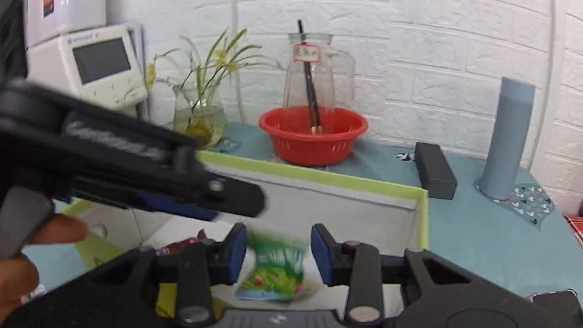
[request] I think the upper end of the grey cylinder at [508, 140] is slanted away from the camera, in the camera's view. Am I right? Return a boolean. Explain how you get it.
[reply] Ends: upper [518, 80]; lower [493, 198]
Axis, lower to upper (right, down, forward): x=0.00, y=-0.92, z=-0.40
Result: false
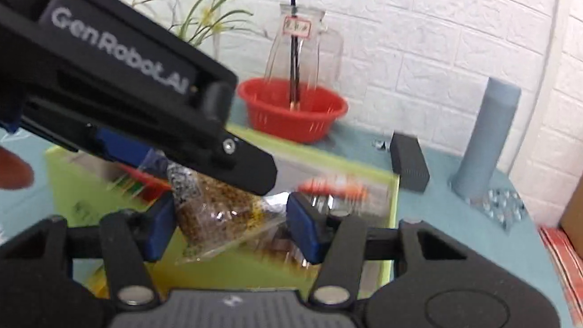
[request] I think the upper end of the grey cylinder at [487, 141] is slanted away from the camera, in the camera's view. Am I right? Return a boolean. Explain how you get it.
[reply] Ends: upper [505, 81]; lower [464, 199]
Axis, lower to upper (right, down, forward): x=0.18, y=-0.87, z=-0.45
Result: false
